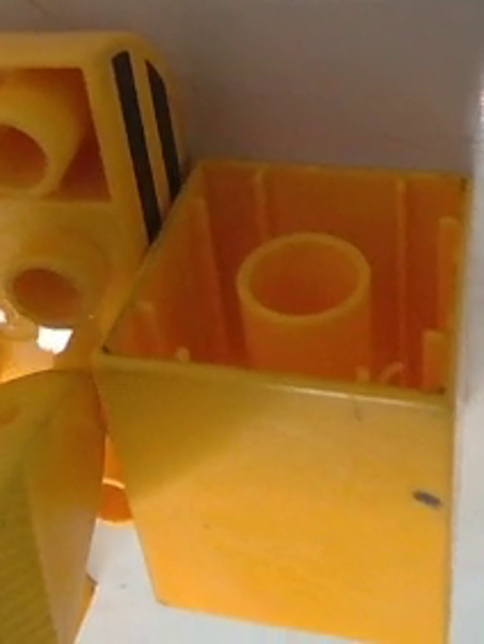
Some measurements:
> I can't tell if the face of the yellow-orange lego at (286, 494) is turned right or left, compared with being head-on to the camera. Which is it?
left
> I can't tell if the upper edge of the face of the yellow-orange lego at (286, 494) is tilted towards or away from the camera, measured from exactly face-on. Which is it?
towards the camera
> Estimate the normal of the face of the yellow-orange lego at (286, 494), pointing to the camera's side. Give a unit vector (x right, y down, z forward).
[-0.27, 0.69, -0.67]
